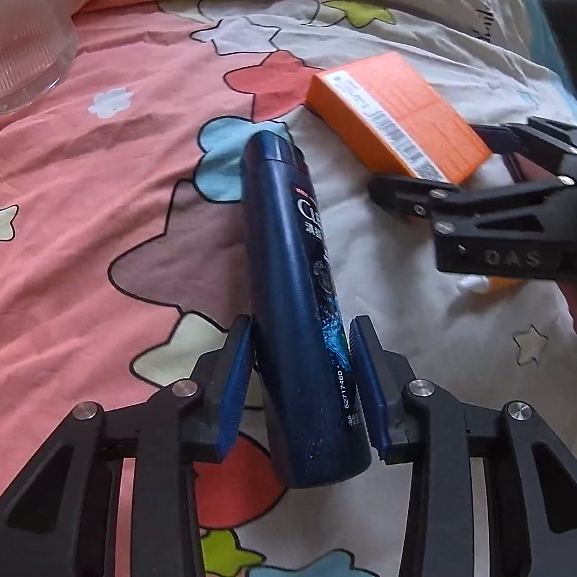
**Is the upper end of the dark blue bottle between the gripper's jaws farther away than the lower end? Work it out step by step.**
Ends: upper (269, 130); lower (324, 484)
Axis, lower to upper (right, down, forward): (-0.13, -0.92, 0.36)
Result: yes

